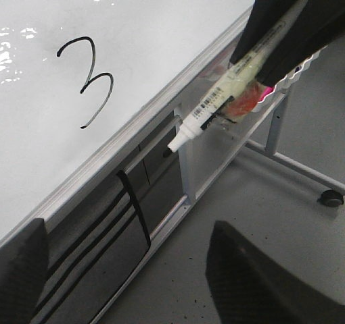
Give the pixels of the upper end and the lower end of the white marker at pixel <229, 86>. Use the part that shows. <306, 0> and <165, 157>
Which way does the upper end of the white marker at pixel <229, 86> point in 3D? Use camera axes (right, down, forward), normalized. x=0.66, y=-0.73, z=-0.17
